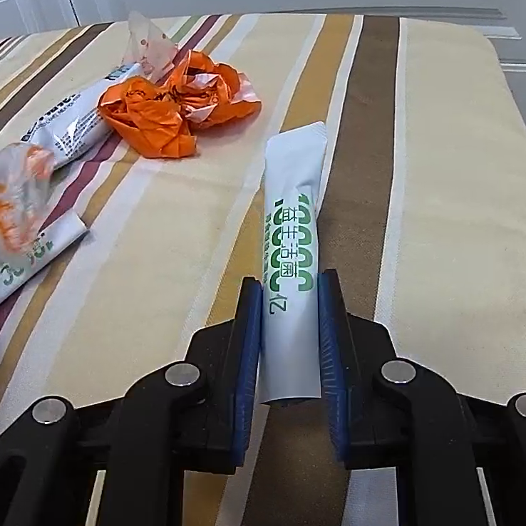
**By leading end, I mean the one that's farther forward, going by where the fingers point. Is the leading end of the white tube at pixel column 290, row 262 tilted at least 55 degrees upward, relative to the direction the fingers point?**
Nope

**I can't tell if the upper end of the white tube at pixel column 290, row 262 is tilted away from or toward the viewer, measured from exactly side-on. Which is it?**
Away

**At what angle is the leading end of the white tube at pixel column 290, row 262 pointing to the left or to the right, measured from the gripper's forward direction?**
Right by 1 degree

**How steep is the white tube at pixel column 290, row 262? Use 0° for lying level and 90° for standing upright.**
1 degree

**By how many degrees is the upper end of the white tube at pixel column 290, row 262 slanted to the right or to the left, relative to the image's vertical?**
0 degrees

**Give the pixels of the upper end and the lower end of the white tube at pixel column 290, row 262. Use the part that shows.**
column 291, row 121 and column 290, row 402

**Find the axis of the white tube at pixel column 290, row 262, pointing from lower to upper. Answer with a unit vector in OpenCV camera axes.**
(0.04, -0.82, 0.56)

